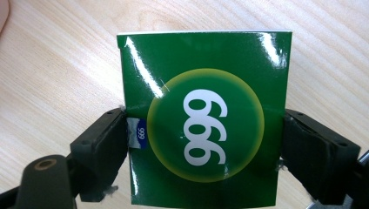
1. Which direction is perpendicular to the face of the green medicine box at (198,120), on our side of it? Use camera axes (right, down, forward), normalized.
(-0.03, 0.21, -0.98)
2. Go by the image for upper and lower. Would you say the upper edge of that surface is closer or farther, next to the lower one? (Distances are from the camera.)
Closer
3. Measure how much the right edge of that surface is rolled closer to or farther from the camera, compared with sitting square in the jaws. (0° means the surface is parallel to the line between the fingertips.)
Closer to the camera by 2 degrees
